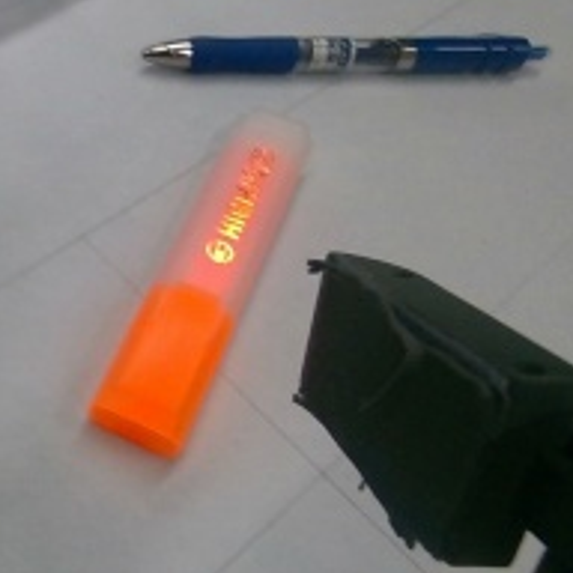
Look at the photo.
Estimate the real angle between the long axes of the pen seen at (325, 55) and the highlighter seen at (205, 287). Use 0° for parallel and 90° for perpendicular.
59°.
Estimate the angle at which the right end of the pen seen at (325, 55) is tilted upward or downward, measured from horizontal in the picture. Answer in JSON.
{"direction": "none", "degrees": 0}
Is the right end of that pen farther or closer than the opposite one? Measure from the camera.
Farther.
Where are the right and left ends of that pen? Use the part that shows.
(545, 55) and (144, 55)
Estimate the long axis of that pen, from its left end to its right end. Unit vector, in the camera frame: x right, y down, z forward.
(0.91, -0.01, 0.41)
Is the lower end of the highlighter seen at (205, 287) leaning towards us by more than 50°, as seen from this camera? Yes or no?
No.
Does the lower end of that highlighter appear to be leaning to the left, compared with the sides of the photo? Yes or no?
Yes.
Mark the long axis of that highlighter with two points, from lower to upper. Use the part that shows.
(129, 440) and (287, 119)
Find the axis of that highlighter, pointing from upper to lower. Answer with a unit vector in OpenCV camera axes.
(-0.27, 0.71, -0.65)
